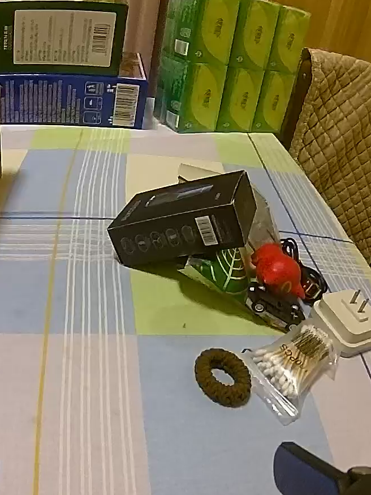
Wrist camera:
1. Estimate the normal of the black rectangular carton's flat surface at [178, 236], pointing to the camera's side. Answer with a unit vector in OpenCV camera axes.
(-0.27, 0.49, -0.83)
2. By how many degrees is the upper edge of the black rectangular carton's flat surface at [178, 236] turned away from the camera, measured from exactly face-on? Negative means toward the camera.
-29
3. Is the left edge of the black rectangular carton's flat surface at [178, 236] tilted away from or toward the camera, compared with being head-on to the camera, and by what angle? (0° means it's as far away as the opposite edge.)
Away from the camera by 19°.
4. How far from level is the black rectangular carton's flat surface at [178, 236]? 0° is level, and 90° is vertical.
88°.
